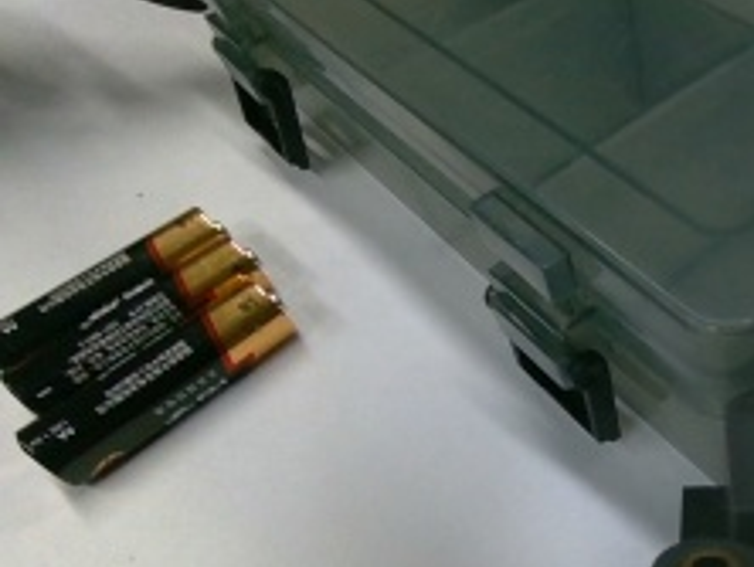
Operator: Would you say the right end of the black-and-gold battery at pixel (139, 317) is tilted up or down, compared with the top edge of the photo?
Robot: Up.
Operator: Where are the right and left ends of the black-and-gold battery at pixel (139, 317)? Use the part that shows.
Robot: (247, 250) and (13, 395)
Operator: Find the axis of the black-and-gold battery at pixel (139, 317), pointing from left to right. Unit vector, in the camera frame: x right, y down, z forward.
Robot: x=0.77, y=-0.60, z=0.22
